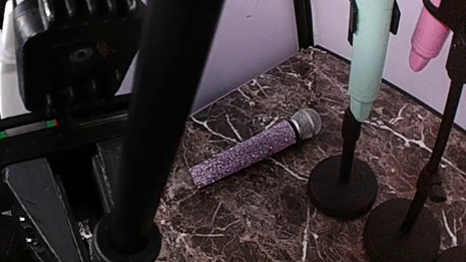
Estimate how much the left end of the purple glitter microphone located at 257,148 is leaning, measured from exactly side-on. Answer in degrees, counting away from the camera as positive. -13
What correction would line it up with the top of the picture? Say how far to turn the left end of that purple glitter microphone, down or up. Turn it up by 26 degrees.
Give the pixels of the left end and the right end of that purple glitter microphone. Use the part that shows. 193,179 and 320,117
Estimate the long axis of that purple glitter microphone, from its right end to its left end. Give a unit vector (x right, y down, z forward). (-0.89, 0.42, -0.18)
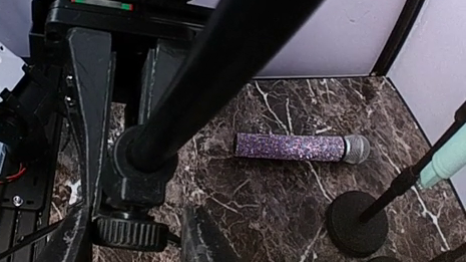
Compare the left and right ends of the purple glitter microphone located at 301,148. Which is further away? Right.
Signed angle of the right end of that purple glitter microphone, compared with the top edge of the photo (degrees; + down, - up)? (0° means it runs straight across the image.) 2
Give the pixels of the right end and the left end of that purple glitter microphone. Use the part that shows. 369,150 and 233,144
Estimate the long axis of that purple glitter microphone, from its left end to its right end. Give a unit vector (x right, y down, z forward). (0.98, 0.09, 0.17)
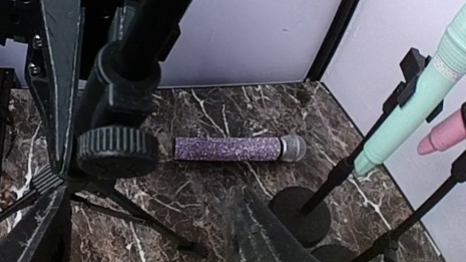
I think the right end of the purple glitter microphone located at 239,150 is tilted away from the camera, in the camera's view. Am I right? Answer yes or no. Yes.
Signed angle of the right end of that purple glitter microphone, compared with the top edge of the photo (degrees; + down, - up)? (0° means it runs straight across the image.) 0
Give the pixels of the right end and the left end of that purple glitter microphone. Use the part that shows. 306,148 and 173,148
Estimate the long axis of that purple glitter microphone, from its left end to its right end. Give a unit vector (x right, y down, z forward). (0.94, 0.03, 0.34)
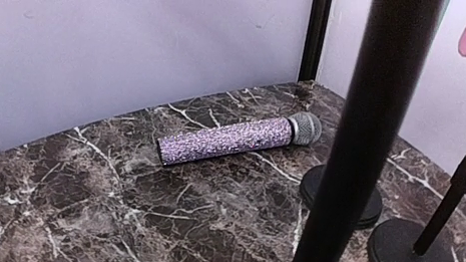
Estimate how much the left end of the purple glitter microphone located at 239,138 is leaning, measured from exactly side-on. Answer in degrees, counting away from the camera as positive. -23
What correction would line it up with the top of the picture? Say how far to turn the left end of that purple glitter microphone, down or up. Turn it up by 10 degrees.
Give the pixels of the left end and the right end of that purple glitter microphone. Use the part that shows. 159,154 and 321,126
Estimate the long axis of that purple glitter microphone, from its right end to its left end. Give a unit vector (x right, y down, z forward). (-0.92, 0.16, -0.36)
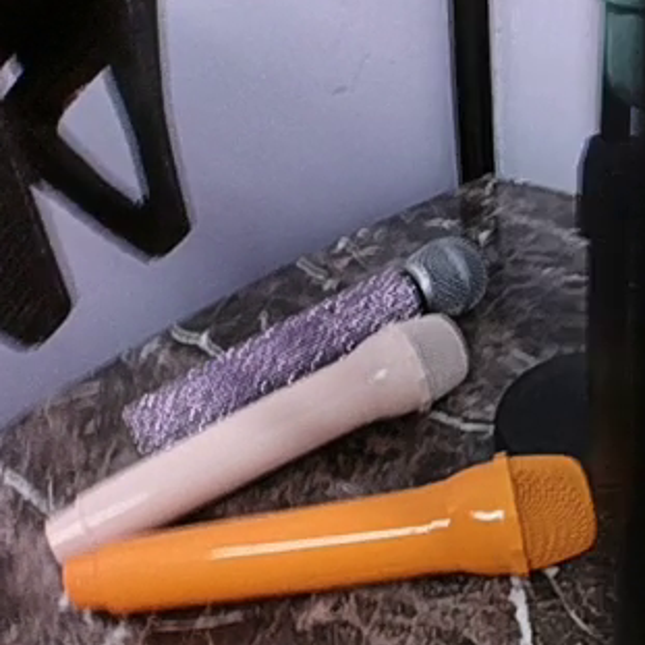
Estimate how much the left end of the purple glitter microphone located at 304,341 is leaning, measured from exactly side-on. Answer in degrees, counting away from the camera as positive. -18
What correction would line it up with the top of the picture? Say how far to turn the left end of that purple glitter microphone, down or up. Turn it up by 28 degrees.
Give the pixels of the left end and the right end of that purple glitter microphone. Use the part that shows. 134,440 and 479,252
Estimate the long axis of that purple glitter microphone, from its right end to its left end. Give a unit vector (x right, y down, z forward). (-0.85, 0.43, -0.32)
